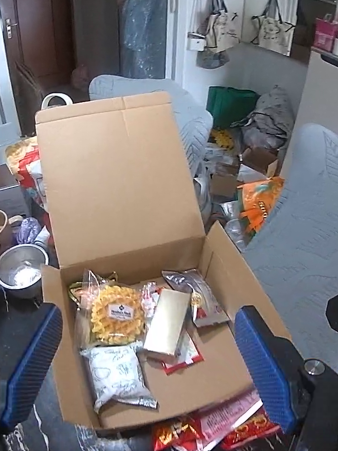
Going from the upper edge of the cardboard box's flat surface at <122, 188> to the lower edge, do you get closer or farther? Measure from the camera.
closer

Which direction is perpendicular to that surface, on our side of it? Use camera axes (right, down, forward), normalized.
[0.27, -0.09, -0.96]

